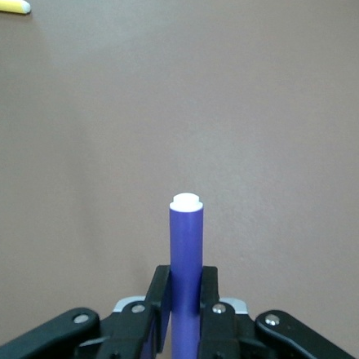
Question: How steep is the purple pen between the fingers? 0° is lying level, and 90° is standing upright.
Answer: 29°

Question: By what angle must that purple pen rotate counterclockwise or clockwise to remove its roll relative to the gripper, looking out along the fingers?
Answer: Turn it 3° counterclockwise

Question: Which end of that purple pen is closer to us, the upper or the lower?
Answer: The upper end

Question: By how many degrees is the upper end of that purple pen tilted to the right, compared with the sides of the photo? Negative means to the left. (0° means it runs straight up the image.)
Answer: 1

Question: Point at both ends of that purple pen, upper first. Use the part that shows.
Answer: [187, 193] and [185, 358]

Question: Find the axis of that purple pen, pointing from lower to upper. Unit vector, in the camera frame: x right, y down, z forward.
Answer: [0.01, -0.97, -0.22]

